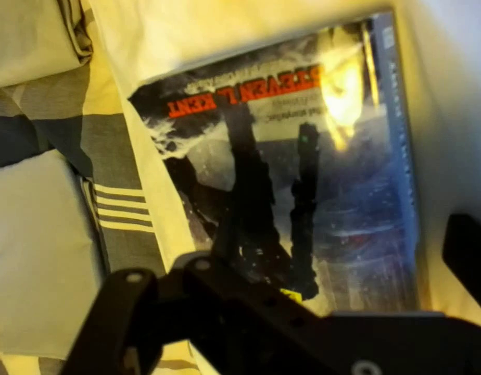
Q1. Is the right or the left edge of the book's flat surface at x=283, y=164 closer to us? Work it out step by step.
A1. Normal (right, down, forward): x=-0.52, y=0.33, z=-0.79
Result: Right.

